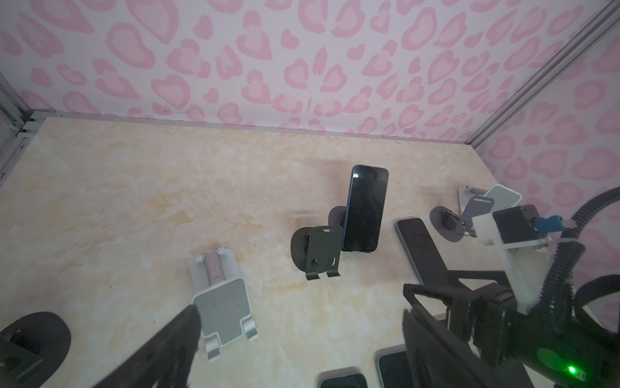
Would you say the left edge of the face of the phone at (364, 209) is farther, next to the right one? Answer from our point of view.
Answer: No.
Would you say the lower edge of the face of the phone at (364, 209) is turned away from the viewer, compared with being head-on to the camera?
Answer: Yes.
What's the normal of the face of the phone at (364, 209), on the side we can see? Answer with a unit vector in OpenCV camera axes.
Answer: [0.26, 0.14, -0.96]
